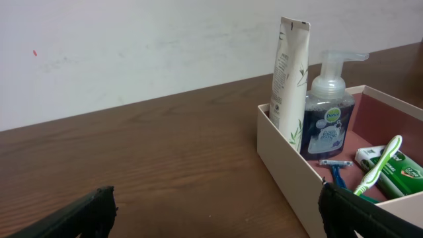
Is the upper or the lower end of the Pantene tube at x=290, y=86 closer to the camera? The upper end.
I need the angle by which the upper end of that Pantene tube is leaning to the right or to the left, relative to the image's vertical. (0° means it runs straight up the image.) 5 degrees to the right.
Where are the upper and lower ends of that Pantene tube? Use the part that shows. x=295, y=16 and x=284, y=149
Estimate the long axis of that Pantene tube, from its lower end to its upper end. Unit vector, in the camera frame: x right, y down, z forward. (-0.07, -0.91, -0.41)
